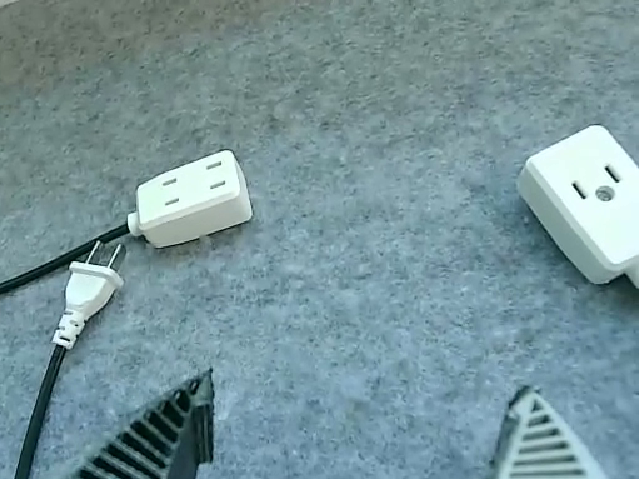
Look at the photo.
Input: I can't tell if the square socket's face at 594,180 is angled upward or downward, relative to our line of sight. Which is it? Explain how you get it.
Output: Normal (right, down, forward): (-0.12, -0.40, -0.91)
Result: up
